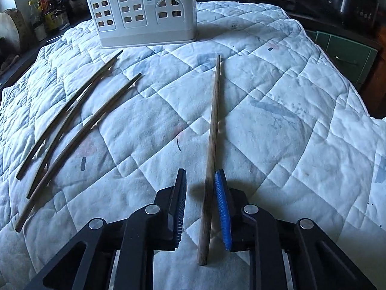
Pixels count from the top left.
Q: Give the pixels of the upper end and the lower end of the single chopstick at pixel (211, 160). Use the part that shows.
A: (218, 54) and (201, 265)
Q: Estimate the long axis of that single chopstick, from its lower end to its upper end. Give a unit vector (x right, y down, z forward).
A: x=0.12, y=-0.83, z=0.54
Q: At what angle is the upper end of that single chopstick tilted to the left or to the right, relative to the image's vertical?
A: to the right by 5 deg
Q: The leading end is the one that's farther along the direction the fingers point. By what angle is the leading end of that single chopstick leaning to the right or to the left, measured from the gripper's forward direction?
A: to the right by 8 deg
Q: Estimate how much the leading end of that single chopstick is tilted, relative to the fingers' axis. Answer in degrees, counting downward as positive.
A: -37
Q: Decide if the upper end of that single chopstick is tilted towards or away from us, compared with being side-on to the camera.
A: away from us
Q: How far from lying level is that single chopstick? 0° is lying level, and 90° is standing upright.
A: 0 deg
